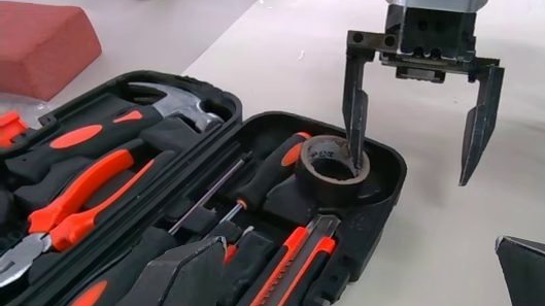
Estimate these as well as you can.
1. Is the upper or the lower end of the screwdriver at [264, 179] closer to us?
Lower.
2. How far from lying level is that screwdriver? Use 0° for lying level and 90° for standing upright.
3°.
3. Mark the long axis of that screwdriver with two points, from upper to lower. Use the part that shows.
[306, 132] and [222, 227]
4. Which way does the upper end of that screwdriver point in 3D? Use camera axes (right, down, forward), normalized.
[0.55, -0.58, 0.60]
